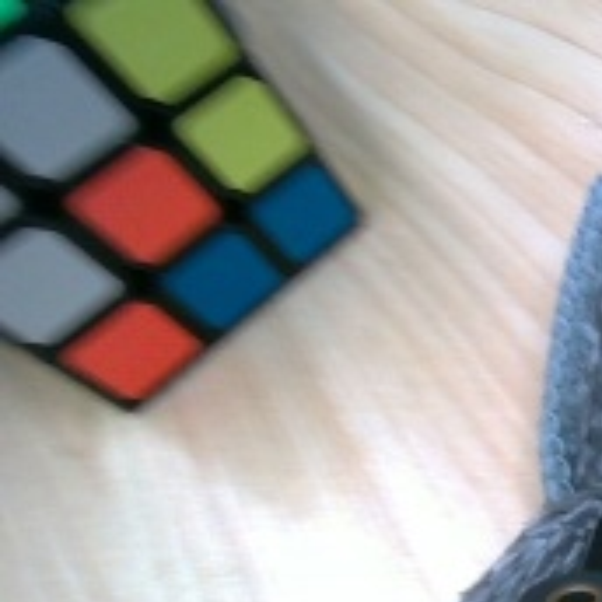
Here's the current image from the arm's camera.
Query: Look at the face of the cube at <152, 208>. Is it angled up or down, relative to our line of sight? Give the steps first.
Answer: Normal (right, down, forward): [0.40, 0.35, -0.85]
Result: Down.
